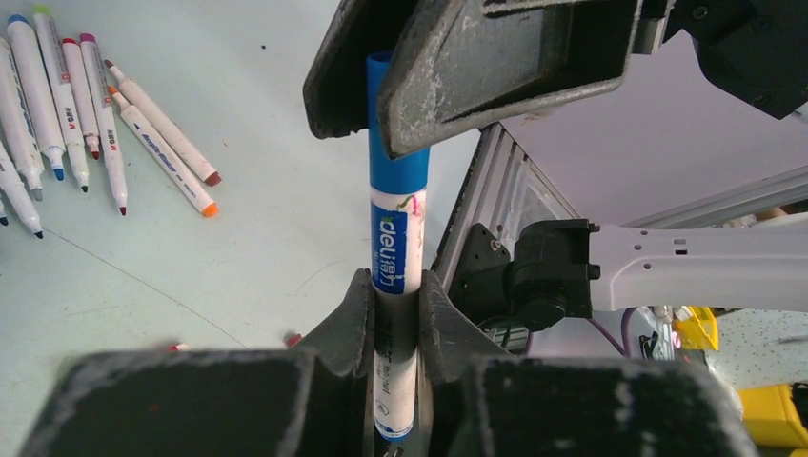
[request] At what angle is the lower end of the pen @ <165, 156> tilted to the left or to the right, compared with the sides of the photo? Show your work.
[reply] Ends: lower <213, 215>; upper <109, 87>
Result: 39° right
